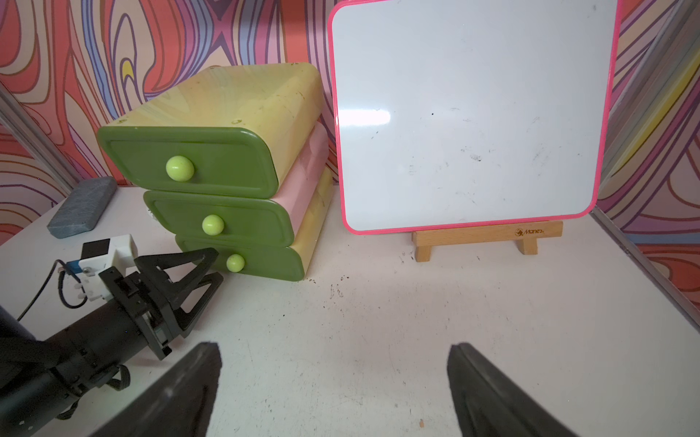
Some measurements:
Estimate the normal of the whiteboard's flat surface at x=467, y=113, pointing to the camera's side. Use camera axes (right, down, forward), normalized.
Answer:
[0.02, 0.22, -0.97]
